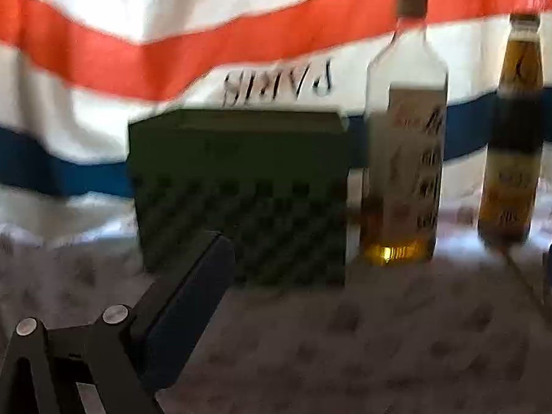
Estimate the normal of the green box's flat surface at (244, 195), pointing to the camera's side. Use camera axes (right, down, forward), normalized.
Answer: x=-0.10, y=0.36, z=-0.93
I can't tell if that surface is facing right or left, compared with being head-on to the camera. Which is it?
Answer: left
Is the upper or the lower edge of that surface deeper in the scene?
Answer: lower
